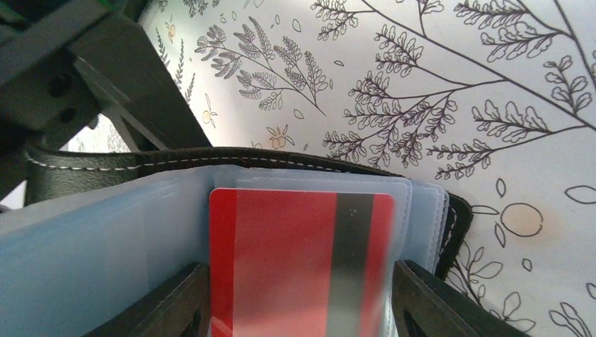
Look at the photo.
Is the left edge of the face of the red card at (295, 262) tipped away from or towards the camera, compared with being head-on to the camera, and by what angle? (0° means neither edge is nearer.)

Towards the camera by 4°

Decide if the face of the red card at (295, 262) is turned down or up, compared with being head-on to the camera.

Down

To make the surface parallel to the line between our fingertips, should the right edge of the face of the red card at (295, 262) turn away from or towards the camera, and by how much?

Turn it towards the camera by 6°

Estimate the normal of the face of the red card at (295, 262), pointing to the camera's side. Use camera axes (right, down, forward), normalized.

(0.07, 0.17, -0.98)

